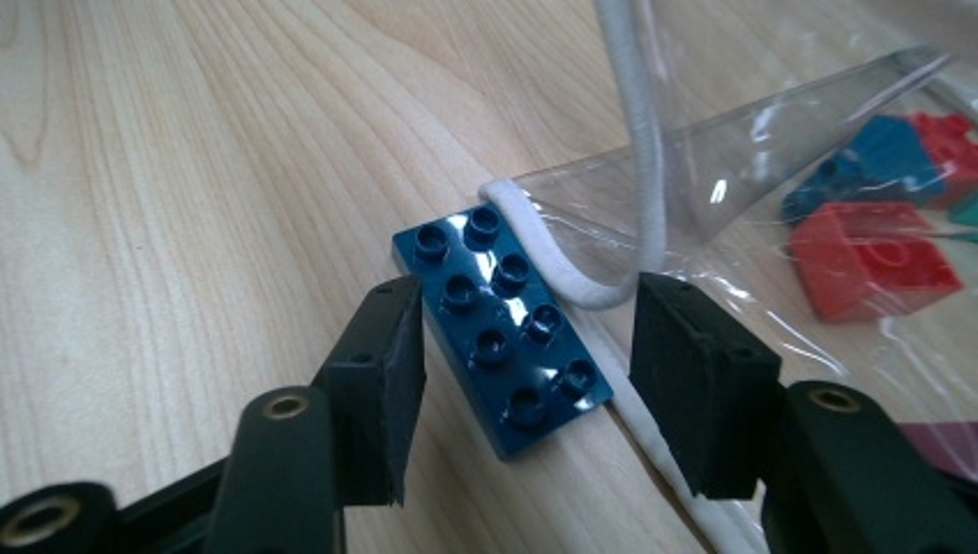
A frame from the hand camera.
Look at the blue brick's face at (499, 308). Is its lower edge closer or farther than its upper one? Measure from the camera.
Closer.
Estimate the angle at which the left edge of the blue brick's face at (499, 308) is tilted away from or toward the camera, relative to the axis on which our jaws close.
Toward the camera by 9 degrees.
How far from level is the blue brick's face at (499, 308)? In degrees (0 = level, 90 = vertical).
2 degrees.
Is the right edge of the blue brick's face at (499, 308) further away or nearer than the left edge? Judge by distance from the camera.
Further away.
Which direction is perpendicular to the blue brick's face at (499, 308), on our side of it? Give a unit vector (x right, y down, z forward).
[0.16, -0.47, -0.87]
